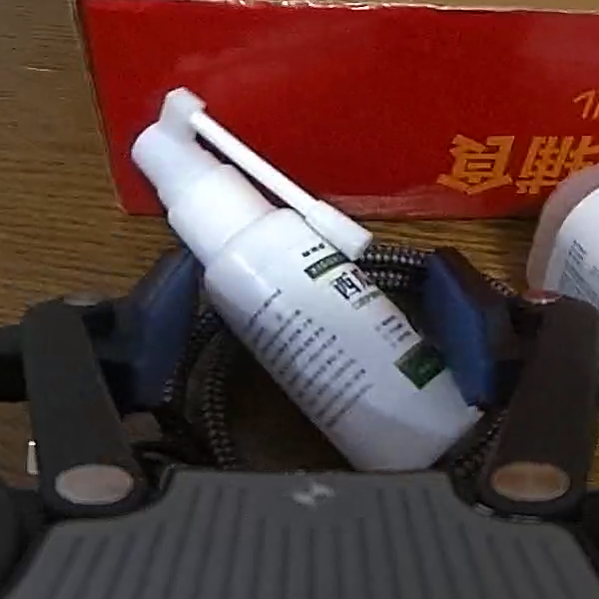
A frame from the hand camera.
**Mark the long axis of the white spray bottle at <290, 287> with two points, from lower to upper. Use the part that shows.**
<435, 460> and <152, 106>

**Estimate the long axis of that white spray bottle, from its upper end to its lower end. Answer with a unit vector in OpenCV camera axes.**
x=0.58, y=0.74, z=-0.35

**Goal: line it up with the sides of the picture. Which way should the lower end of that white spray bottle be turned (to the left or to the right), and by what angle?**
Turn it left by 39°.

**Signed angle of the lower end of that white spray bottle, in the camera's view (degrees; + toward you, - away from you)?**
24

